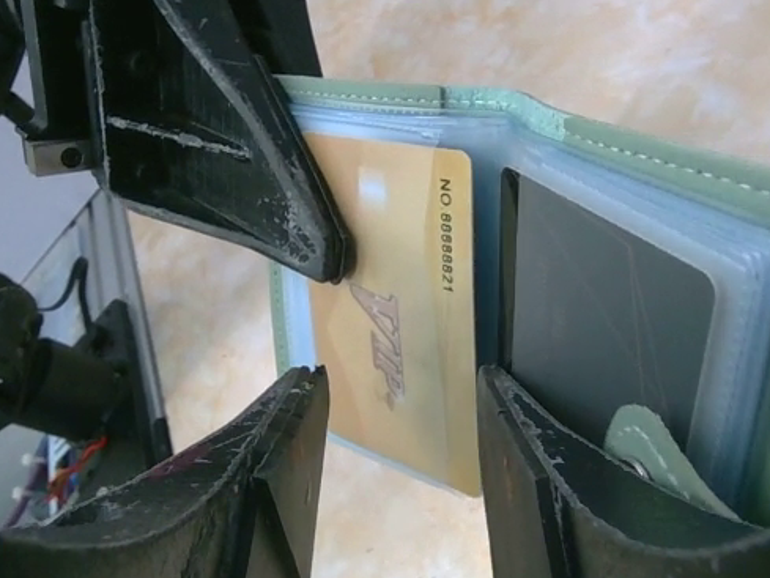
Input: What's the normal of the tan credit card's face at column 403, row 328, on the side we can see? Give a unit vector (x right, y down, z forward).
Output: (-0.66, 0.32, -0.68)
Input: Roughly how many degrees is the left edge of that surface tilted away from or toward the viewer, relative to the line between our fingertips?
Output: 40 deg away from the viewer
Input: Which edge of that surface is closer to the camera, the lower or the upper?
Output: The upper edge
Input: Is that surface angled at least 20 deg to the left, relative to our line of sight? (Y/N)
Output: Y
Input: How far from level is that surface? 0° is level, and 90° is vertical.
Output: 43 deg
